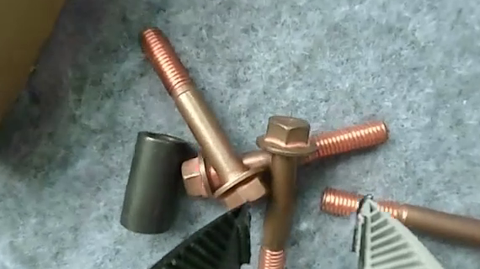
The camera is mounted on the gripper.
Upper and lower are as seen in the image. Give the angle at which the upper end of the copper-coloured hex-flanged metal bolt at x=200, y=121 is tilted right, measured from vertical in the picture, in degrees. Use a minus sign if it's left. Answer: -31
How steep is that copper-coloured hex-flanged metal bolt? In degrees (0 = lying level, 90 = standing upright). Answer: 15 deg
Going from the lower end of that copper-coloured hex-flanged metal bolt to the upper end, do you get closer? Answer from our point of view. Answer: no
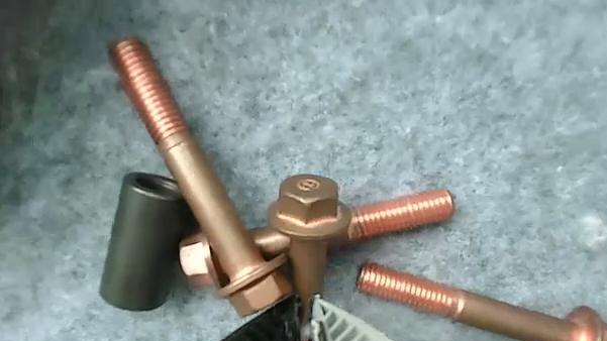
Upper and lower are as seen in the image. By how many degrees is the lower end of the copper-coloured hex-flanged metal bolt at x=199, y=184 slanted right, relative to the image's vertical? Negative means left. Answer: 28
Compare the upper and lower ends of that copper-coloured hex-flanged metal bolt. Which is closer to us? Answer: lower
